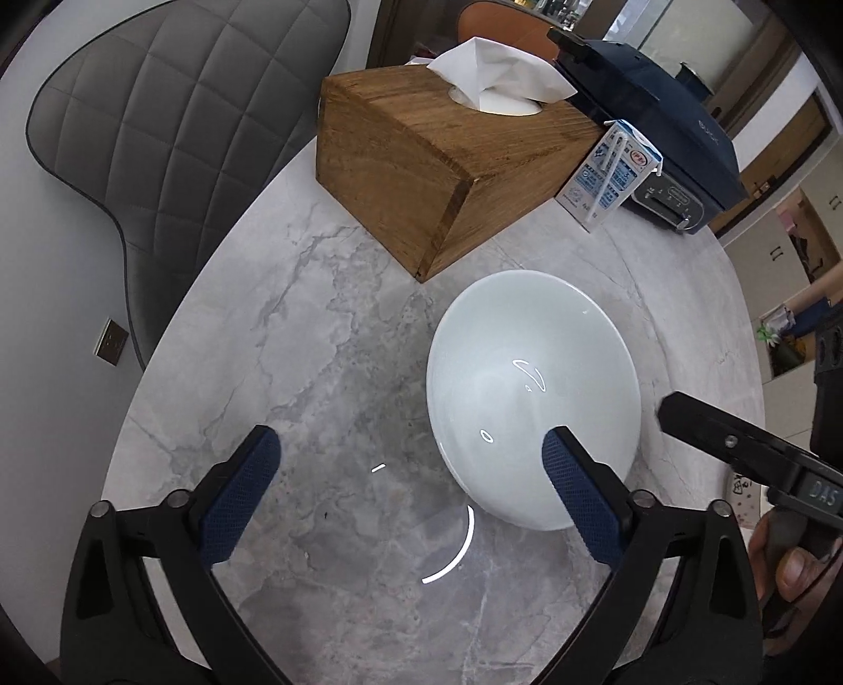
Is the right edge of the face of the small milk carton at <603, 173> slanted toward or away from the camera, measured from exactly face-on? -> Toward.
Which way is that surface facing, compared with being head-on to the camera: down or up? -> Down.
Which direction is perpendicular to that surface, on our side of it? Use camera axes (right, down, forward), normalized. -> (-0.67, 0.60, -0.44)
